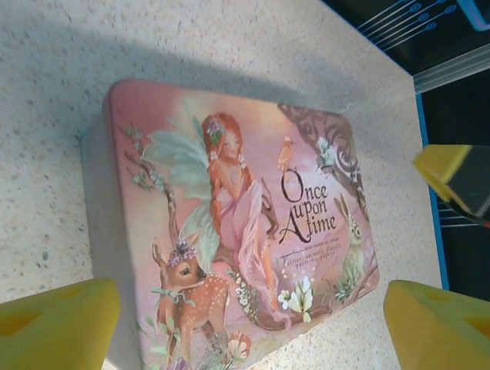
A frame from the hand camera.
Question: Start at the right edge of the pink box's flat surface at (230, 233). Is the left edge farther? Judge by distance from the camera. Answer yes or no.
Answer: No

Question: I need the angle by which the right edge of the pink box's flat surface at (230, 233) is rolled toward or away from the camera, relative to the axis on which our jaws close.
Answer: 41° away from the camera

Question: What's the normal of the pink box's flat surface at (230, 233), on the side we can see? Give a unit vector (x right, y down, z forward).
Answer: (0.64, -0.16, -0.75)

